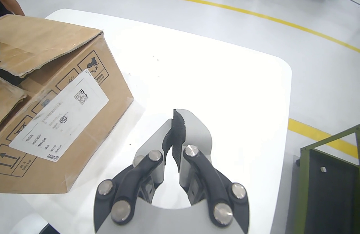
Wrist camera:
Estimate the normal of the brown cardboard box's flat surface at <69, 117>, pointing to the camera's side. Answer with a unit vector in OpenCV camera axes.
(0.89, 0.40, -0.21)
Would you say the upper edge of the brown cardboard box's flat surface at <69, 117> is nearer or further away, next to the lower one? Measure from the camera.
nearer
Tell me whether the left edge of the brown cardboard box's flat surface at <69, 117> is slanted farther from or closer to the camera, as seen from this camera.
closer
